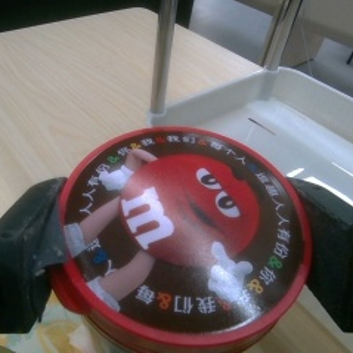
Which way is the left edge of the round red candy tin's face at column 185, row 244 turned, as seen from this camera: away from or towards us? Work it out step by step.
Normal (right, down, forward): x=0.14, y=-0.60, z=-0.79
Result: Towards
